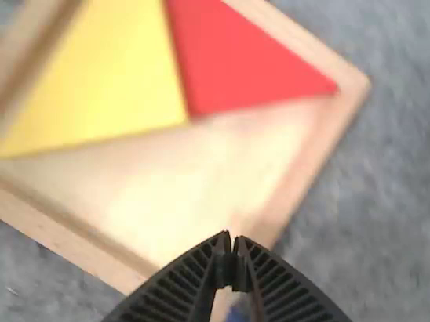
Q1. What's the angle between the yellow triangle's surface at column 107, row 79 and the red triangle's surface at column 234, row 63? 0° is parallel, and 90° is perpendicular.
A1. 5°

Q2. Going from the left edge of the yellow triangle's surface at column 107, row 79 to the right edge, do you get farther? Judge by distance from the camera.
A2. no

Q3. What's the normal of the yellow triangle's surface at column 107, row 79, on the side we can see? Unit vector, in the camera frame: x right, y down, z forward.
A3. (-0.10, -0.07, -0.99)

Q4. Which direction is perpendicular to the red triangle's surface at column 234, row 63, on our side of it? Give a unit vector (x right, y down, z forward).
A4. (-0.01, -0.08, -1.00)

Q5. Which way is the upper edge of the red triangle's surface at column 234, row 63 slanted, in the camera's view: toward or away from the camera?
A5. away from the camera

